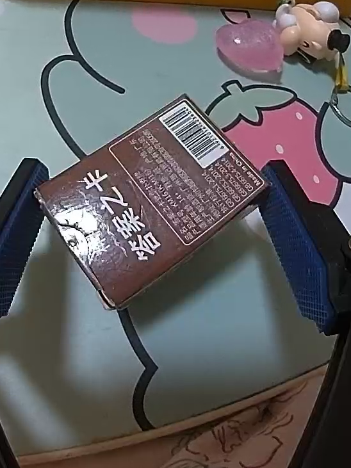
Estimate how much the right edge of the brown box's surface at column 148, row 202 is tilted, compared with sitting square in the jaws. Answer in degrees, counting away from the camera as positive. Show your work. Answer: Normal (right, down, forward): (0.08, -0.22, -0.97)
Line between the fingertips: (1.00, -0.01, 0.08)
Result: 0
